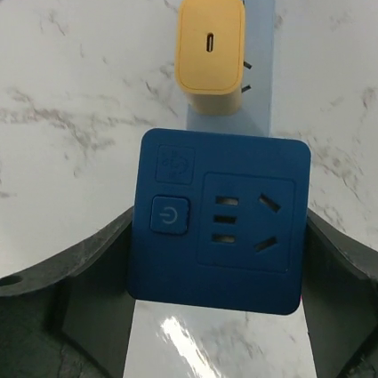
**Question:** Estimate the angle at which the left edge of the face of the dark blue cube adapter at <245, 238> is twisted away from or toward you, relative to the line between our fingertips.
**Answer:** 3° away from me

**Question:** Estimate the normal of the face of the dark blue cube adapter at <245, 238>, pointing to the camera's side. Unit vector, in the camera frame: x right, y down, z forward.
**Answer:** x=-0.15, y=-0.03, z=-0.99

